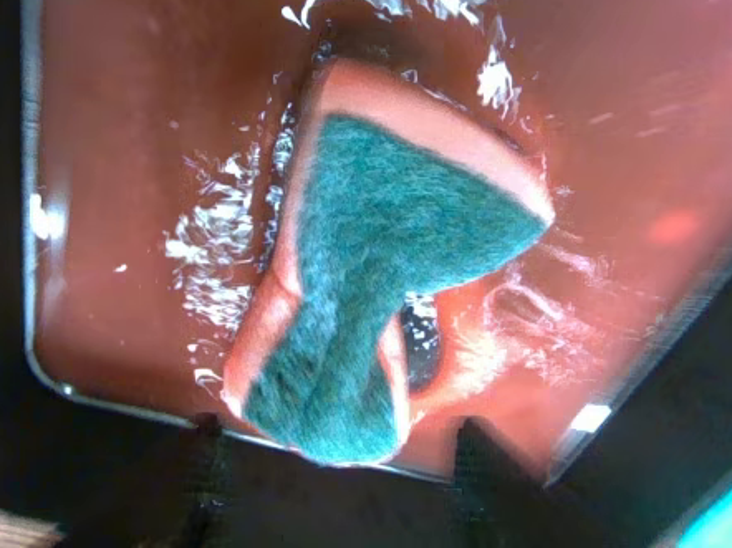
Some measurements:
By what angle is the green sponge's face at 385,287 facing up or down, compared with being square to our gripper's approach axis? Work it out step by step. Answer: Normal (right, down, forward): x=-0.14, y=0.57, z=-0.81
Fingers: x=-0.04, y=-0.48, z=0.88
Result: 7° down
